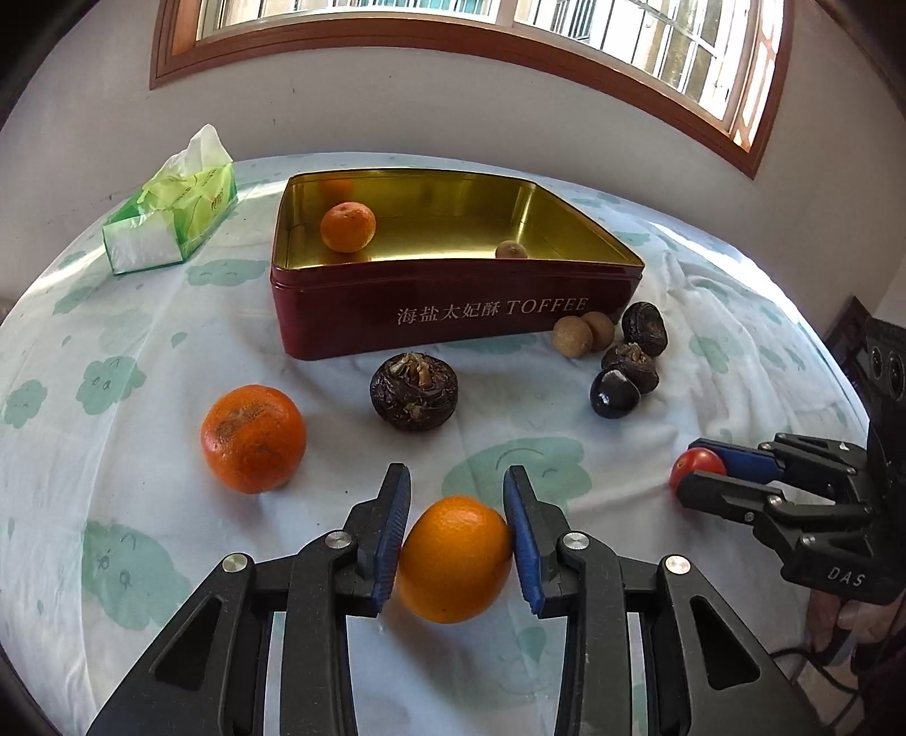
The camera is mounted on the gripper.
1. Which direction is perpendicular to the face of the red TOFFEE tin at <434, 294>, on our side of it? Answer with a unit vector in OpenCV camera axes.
(0.35, 0.67, -0.65)
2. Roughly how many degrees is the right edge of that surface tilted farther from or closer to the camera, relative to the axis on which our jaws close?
Farther by 20°.
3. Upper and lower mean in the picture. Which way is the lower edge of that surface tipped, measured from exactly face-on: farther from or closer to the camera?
Farther.
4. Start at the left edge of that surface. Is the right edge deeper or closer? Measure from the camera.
Deeper.
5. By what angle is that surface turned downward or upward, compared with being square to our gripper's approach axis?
Down by 33°.
